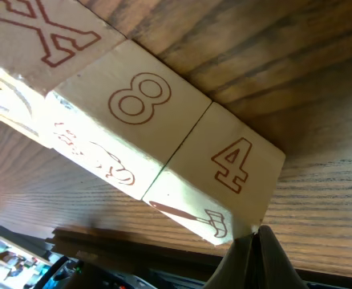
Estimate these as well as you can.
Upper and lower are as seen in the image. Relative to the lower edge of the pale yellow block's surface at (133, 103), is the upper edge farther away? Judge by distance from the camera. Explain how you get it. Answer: Normal (right, down, forward): x=0.17, y=-0.30, z=-0.94
Result: Yes.
